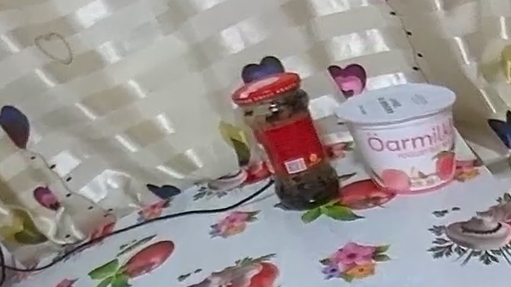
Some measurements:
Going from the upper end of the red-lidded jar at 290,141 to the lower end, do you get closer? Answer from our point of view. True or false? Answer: False
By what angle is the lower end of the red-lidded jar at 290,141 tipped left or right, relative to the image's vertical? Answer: Right by 20 degrees
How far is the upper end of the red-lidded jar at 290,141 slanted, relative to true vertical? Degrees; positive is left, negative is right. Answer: -2
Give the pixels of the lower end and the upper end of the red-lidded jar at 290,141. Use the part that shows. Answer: 313,207 and 265,77
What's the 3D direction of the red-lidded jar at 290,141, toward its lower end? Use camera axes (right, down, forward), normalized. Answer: x=0.34, y=0.89, z=0.30
